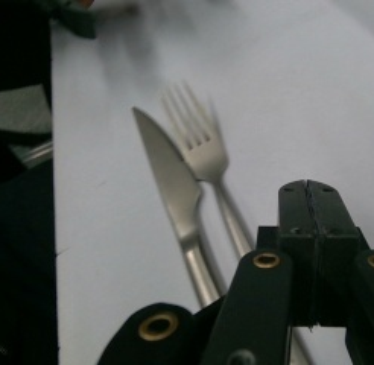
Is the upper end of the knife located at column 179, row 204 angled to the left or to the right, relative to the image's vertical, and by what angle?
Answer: left by 18 degrees
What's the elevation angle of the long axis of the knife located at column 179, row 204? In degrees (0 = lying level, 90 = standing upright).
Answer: 0 degrees
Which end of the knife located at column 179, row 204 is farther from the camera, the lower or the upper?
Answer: upper
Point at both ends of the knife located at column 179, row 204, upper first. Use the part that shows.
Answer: column 148, row 105 and column 211, row 303
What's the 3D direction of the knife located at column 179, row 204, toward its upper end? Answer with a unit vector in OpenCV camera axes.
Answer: x=-0.25, y=-0.73, z=0.64
